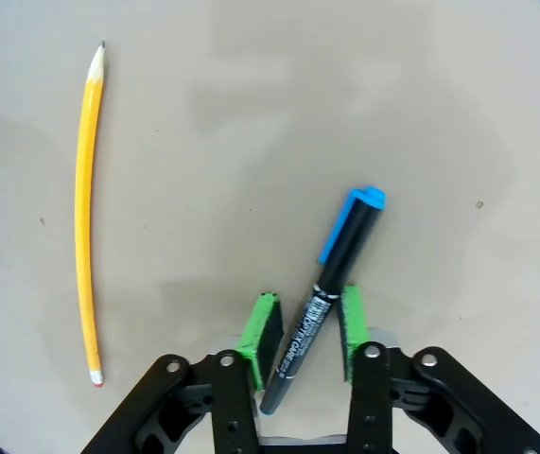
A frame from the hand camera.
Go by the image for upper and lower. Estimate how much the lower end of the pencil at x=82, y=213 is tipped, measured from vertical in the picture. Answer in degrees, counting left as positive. 1
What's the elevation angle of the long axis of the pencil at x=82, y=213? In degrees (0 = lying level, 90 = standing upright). 0 degrees
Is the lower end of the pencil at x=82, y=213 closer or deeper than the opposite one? deeper
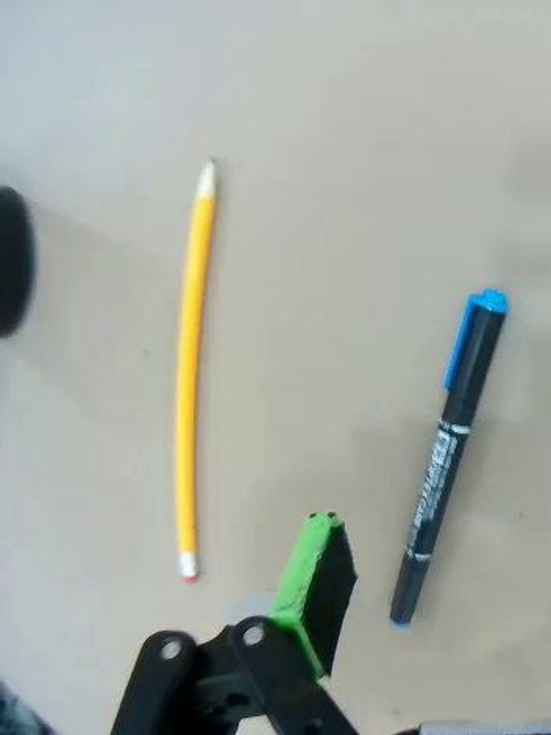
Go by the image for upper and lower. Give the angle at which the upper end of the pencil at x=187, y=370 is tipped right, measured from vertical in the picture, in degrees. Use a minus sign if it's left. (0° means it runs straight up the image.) 3
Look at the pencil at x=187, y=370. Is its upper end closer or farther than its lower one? closer
